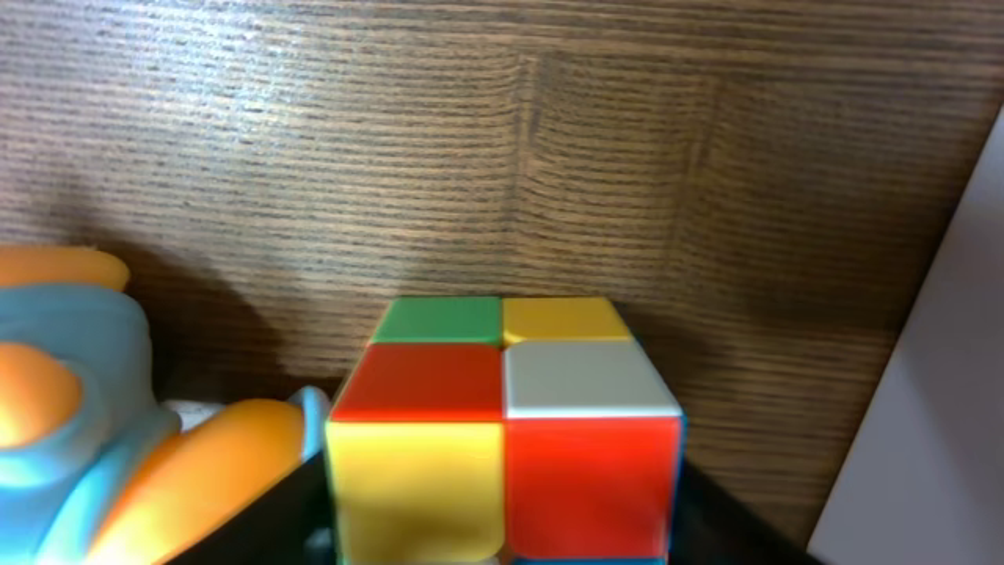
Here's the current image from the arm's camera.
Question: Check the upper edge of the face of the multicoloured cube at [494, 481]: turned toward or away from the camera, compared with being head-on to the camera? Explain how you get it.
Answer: Normal (right, down, forward): [0.01, 0.27, -0.96]
Result: toward the camera

